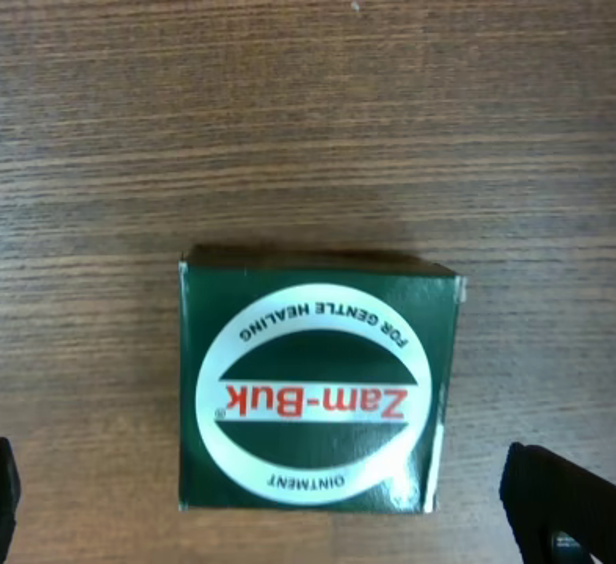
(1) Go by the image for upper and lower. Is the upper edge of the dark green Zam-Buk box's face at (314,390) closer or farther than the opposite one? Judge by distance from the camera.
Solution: closer
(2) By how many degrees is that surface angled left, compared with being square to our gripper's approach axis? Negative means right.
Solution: -5
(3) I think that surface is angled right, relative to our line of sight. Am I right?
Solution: yes
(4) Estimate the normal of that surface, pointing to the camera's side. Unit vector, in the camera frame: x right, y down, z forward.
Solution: x=0.14, y=0.17, z=-0.97
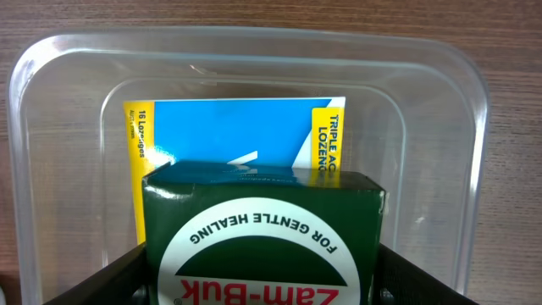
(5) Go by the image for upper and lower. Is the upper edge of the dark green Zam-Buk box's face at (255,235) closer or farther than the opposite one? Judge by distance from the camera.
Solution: closer
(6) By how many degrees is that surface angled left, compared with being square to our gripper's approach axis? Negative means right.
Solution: 2
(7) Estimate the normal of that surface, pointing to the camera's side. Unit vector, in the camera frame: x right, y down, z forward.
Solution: x=-0.03, y=0.14, z=-0.99
